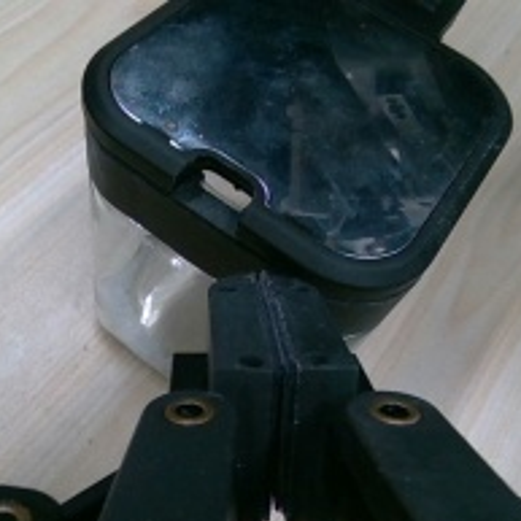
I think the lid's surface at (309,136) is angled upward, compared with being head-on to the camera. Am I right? Yes
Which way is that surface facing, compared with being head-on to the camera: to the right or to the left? Right
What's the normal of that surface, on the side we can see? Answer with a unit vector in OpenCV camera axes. (0.24, -0.52, -0.82)
